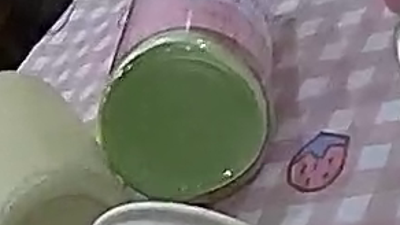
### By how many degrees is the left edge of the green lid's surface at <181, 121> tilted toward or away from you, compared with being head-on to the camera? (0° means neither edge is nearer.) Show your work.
Normal (right, down, forward): [-0.10, 0.46, -0.88]
Result: 8 degrees away.

